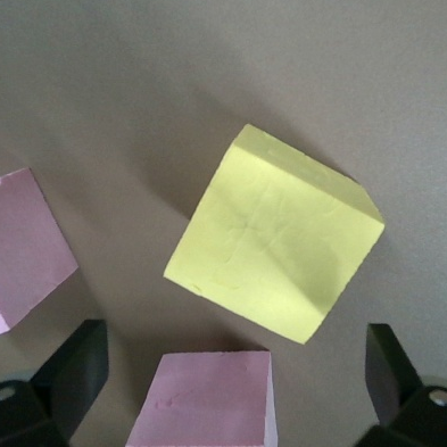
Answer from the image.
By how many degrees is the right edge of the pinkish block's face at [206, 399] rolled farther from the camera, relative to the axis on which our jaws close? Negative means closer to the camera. -4
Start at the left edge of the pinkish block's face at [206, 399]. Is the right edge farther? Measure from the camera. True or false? false
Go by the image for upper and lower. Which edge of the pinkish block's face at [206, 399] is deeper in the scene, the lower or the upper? upper
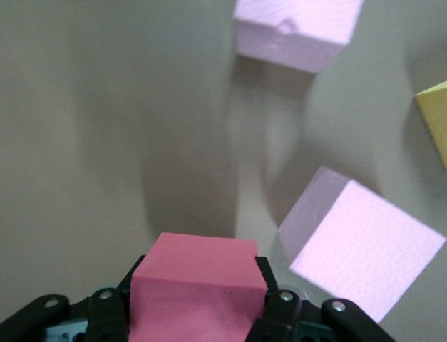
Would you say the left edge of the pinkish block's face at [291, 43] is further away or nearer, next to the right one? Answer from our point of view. further away
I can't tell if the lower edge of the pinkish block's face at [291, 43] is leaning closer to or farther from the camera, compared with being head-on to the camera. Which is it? farther
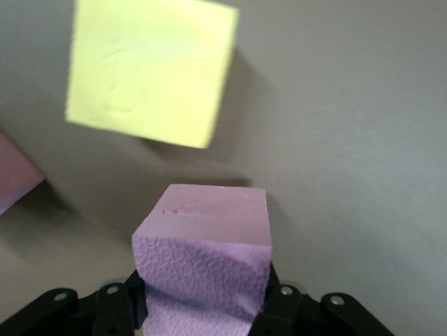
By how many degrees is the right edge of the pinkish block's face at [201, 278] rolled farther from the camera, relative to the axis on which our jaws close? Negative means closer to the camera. -5
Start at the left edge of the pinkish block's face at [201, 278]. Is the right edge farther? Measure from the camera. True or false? false
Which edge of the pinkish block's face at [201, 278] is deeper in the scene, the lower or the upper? lower
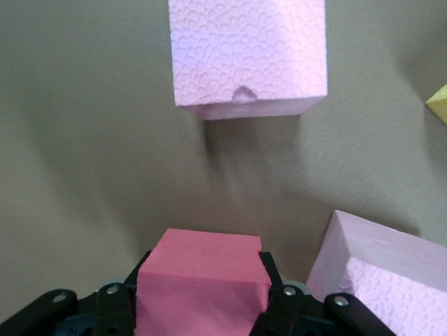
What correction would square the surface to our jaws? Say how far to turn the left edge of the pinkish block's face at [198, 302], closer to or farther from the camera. turn it closer to the camera by 1°
